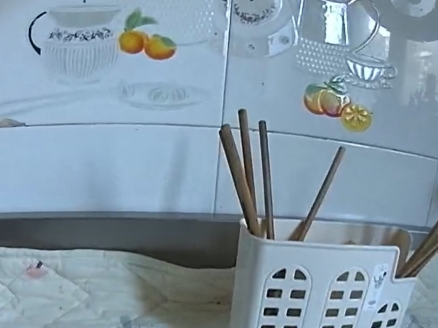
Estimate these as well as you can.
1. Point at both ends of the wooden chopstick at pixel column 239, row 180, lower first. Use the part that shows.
column 256, row 237 and column 222, row 125
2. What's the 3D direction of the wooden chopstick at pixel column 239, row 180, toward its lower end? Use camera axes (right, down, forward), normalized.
[0.29, 0.90, 0.32]
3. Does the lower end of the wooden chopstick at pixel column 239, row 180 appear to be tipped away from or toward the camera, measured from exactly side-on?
Away.
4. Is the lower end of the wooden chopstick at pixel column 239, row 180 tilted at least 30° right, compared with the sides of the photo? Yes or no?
No.
